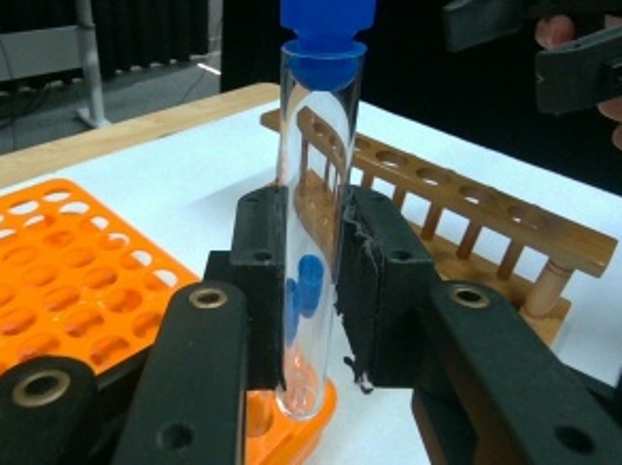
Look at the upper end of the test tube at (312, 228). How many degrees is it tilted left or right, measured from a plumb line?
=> left by 6°
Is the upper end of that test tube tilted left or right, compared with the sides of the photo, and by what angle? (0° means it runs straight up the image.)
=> right by 3°
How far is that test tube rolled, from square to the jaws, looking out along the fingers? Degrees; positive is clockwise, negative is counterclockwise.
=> 0
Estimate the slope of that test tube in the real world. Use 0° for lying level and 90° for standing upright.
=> 84°
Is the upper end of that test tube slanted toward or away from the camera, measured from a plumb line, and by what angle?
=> away from the camera by 3°
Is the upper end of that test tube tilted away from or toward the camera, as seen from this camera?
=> toward the camera
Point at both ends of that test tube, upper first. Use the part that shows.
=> (323, 42) and (300, 419)
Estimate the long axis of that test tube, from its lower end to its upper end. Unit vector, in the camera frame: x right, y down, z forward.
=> (0.05, -0.84, -0.54)
